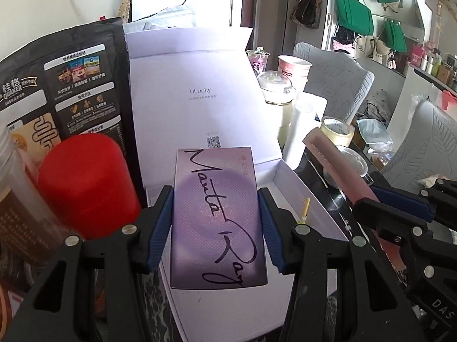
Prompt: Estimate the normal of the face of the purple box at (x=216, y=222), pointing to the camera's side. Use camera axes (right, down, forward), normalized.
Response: x=0.08, y=-0.50, z=-0.86

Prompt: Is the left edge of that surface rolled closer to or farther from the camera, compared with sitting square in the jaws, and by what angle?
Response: 0°

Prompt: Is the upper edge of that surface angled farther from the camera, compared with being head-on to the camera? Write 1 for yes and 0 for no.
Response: 1

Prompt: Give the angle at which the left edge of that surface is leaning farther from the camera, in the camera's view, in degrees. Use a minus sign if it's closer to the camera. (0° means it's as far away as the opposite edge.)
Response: -2

